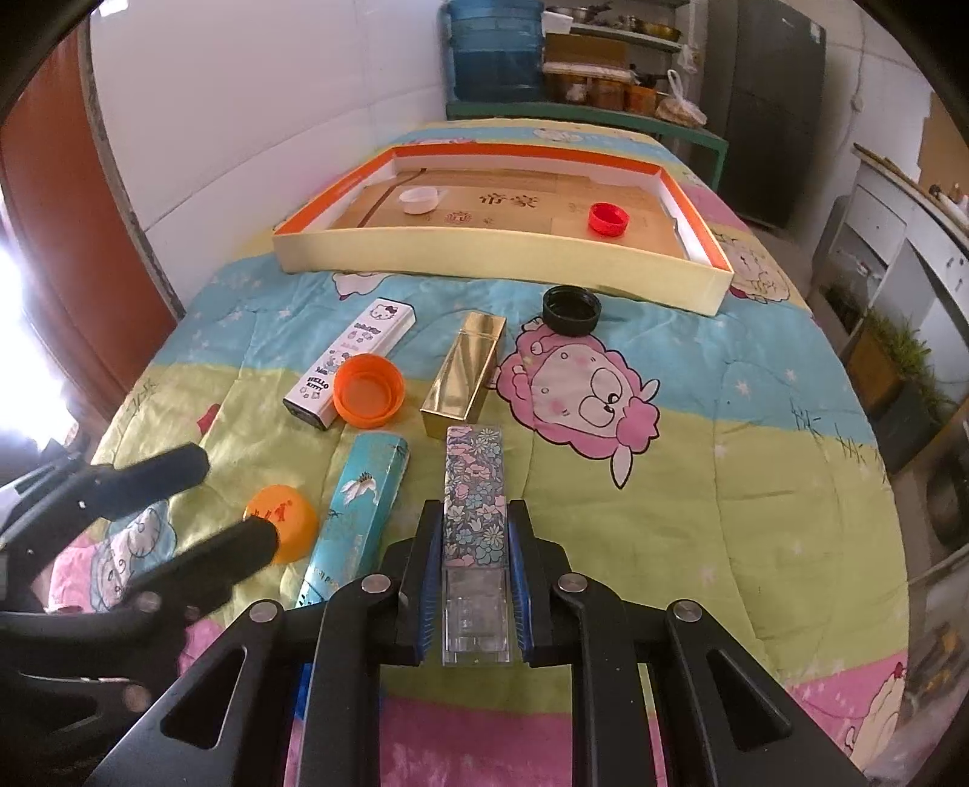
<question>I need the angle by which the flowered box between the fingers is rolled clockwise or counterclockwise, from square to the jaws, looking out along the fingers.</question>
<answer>2° CCW</answer>
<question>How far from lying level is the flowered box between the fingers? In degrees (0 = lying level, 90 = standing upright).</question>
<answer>7°</answer>
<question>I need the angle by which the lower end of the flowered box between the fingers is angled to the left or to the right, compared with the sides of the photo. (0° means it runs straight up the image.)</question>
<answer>1° right</answer>
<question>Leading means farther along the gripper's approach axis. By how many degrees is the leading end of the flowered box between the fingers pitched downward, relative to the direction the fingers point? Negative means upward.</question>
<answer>-46</answer>
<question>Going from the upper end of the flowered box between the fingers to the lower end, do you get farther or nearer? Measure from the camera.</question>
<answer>nearer</answer>
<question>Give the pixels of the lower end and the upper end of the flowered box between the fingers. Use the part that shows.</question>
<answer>column 478, row 665 and column 473, row 424</answer>
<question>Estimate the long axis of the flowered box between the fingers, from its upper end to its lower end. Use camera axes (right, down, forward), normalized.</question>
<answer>(0.03, 0.84, -0.54)</answer>
